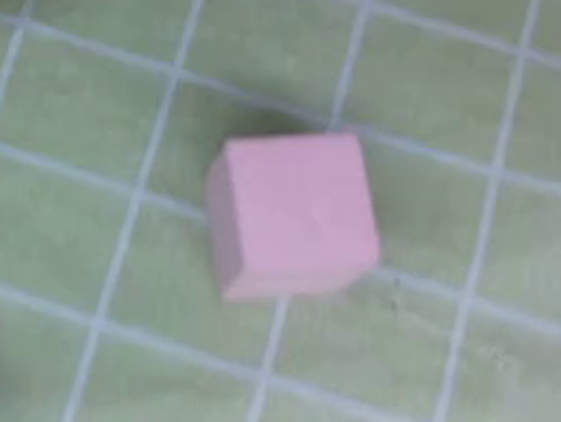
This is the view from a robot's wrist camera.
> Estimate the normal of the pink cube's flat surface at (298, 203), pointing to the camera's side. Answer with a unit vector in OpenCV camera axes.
[0.26, -0.29, -0.92]
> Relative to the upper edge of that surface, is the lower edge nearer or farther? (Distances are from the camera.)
Nearer.
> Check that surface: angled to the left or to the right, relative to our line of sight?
Right.
